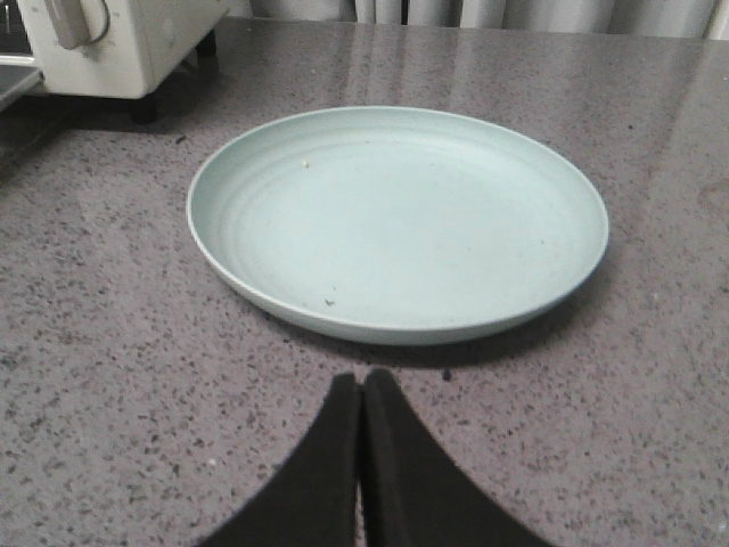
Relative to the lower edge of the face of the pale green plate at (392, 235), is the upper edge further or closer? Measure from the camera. Further
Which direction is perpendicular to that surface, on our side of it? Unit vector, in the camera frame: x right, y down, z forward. (0.03, -0.76, -0.65)
